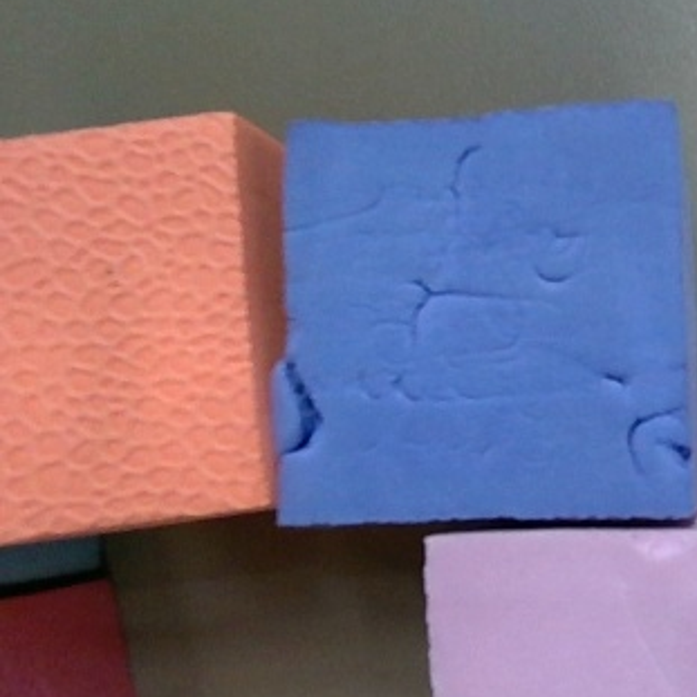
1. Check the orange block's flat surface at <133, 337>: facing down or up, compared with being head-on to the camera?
up
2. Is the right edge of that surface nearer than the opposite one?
yes
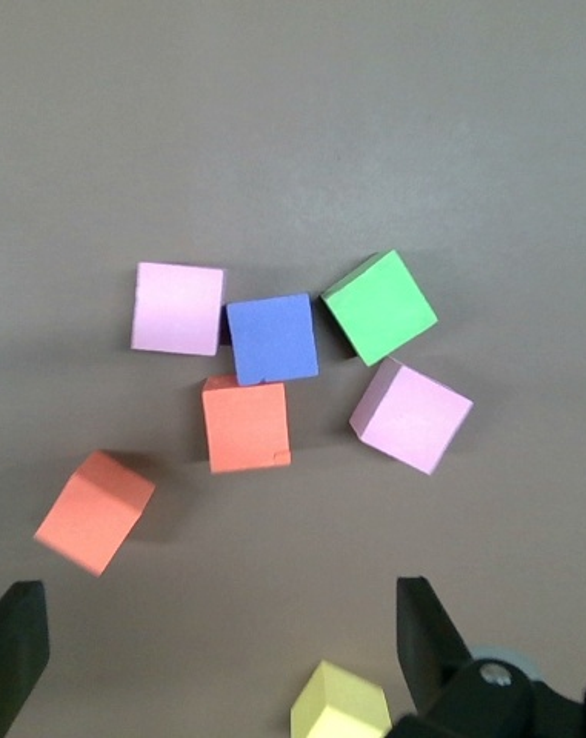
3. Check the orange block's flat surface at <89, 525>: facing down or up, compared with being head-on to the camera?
down
